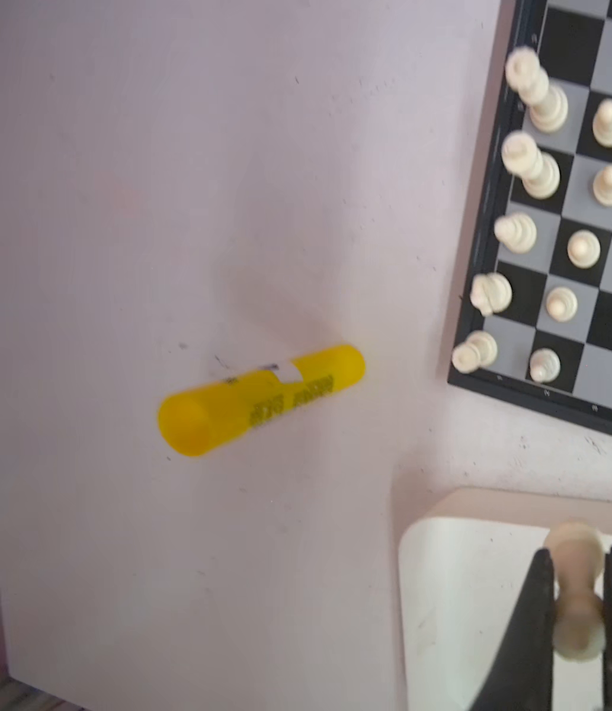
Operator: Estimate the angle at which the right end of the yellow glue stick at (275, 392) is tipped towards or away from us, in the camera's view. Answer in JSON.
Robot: {"direction": "away", "degrees": 43}
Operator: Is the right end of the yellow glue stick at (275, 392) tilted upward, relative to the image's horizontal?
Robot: Yes.
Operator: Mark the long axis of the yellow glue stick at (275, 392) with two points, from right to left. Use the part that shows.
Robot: (364, 358) and (162, 437)
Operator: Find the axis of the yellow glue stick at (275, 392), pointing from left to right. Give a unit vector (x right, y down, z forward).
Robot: x=0.66, y=-0.23, z=0.71
